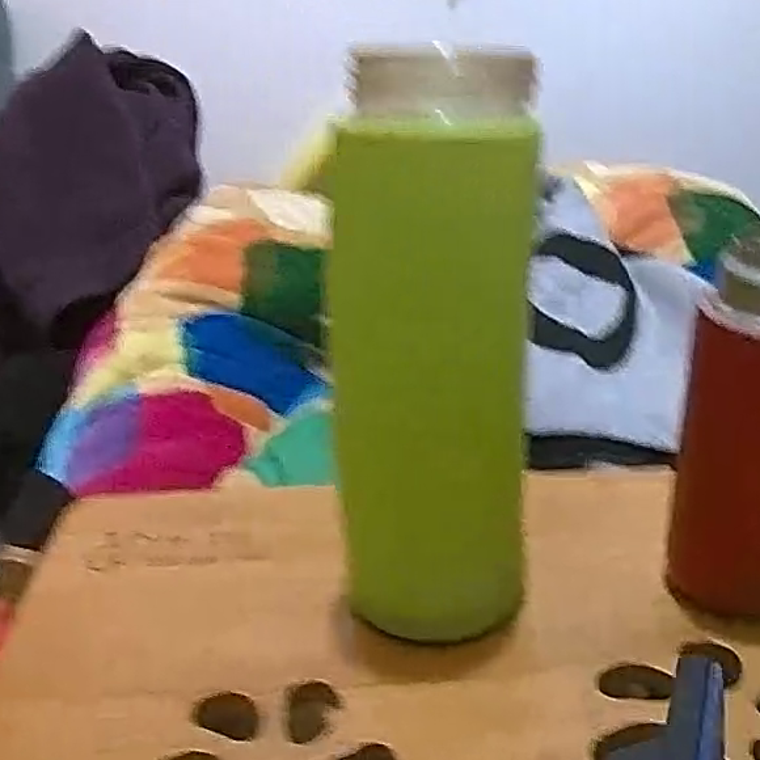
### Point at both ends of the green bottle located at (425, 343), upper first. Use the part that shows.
(448, 46) and (435, 642)

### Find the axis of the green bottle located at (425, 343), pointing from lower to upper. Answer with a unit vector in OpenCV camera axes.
(-0.03, -0.92, -0.39)

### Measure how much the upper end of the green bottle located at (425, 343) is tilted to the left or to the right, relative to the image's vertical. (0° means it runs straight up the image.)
To the right by 1 degree.

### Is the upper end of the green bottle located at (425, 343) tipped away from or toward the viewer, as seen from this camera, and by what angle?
Toward the viewer by 23 degrees.

